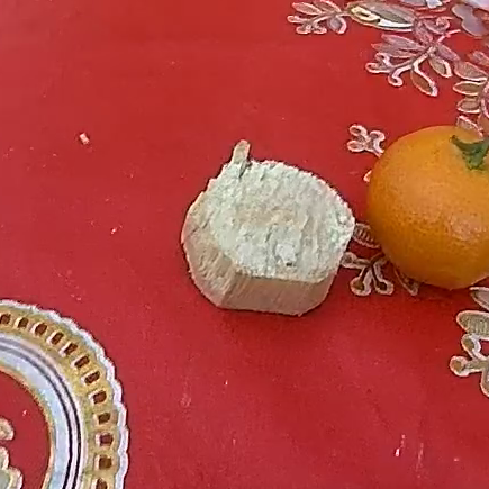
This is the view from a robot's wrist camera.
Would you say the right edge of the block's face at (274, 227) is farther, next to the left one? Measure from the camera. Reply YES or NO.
YES
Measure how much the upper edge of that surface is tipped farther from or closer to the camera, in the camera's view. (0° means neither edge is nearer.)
33° farther from the camera
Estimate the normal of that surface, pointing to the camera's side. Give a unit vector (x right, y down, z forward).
(0.14, -0.52, -0.84)
